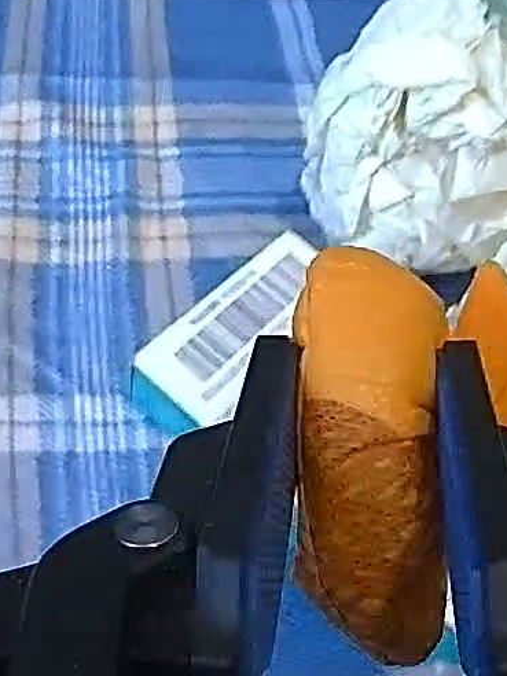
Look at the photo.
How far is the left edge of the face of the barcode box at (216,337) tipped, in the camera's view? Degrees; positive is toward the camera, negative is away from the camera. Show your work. Normal (right, down, forward): x=0.15, y=-0.49, z=-0.86
Result: 7
